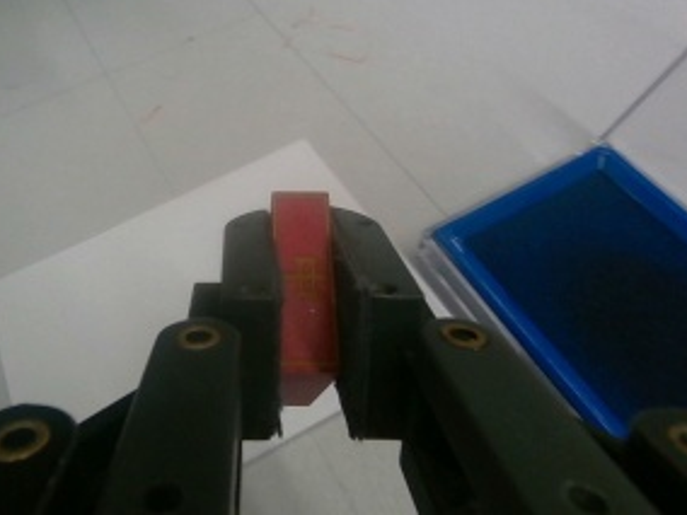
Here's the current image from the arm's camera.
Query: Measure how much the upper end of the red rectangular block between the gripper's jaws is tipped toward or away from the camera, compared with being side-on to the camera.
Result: Away from the camera by 24°.
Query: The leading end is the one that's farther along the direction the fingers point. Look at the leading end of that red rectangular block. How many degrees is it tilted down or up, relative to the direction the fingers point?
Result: Up by 41°.
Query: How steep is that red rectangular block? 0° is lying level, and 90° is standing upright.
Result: 2°.
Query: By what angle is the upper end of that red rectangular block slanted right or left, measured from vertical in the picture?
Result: Left by 2°.
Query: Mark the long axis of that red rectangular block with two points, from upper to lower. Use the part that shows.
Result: x=303, y=191 and x=311, y=405
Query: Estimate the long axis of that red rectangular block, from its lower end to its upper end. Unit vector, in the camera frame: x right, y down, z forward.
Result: [-0.06, -0.89, 0.45]
